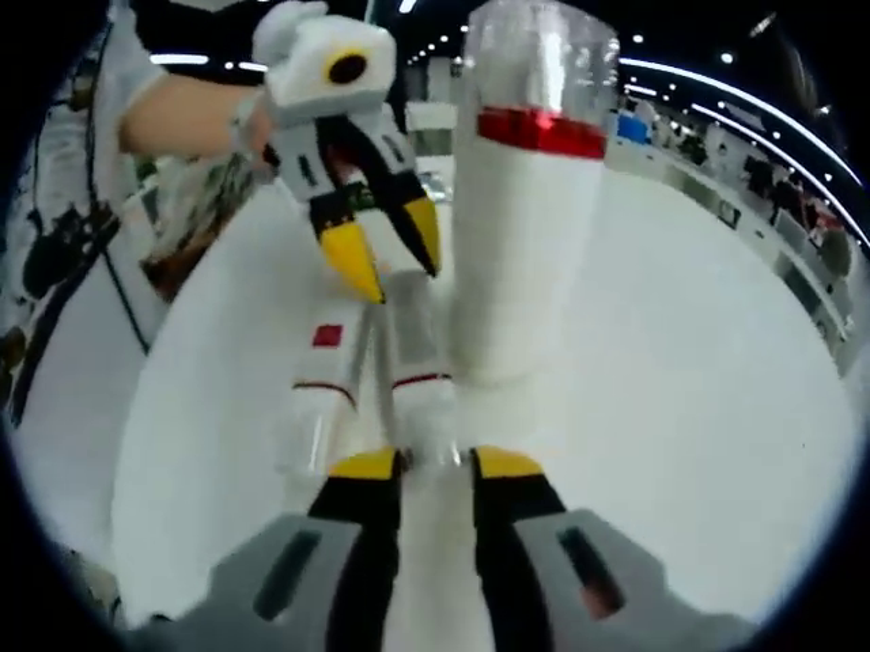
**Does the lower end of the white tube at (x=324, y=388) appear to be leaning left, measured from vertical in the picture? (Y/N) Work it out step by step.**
Ends: lower (x=300, y=478); upper (x=354, y=299)
Result: Y

